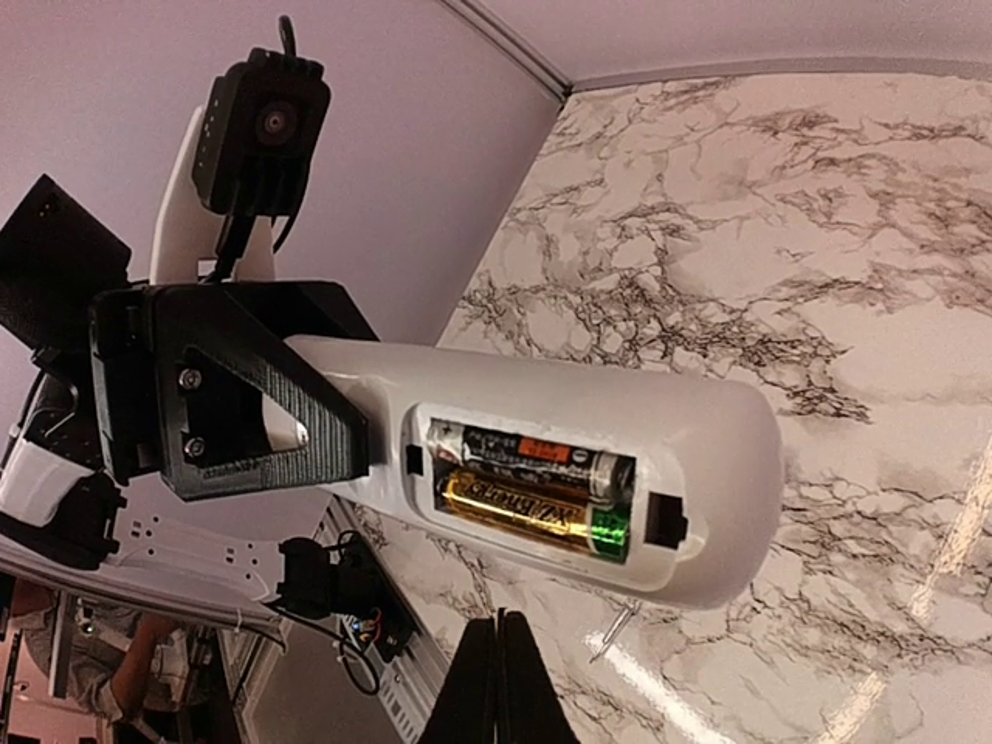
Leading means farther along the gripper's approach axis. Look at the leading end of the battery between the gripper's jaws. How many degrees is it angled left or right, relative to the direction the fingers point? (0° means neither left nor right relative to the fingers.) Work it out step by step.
Ends: left x=437, y=486; right x=630, y=540
Axis, right to left (right, down, forward): x=-0.83, y=-0.11, z=0.55
Fingers: x=-0.02, y=-0.45, z=0.89
Result: 56° left.
